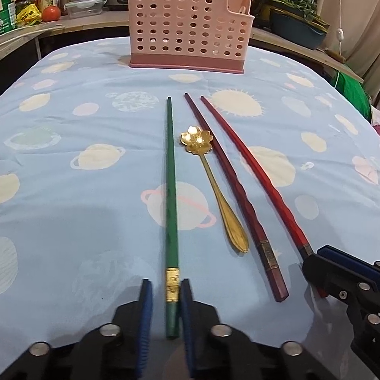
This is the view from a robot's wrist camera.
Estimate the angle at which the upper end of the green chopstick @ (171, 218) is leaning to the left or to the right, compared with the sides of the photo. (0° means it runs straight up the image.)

1 degree to the left

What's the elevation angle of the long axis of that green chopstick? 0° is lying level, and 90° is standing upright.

0 degrees

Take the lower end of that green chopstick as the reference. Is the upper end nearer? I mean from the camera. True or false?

false

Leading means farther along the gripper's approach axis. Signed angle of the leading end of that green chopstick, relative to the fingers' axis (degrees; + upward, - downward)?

43

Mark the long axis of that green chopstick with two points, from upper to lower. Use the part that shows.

(169, 97) and (172, 339)

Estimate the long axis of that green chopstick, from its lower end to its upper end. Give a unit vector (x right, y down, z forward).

(-0.06, -0.76, 0.65)

